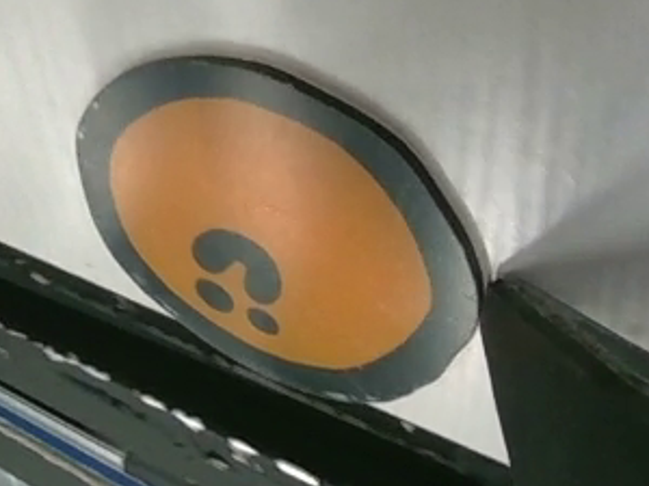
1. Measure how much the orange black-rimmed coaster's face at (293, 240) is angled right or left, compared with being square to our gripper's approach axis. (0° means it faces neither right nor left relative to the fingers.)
31 deg left
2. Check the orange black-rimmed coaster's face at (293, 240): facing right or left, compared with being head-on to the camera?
left
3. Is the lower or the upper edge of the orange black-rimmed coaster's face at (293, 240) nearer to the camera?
the upper edge
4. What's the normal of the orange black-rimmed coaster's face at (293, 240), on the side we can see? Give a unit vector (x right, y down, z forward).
x=-0.47, y=0.66, z=-0.58
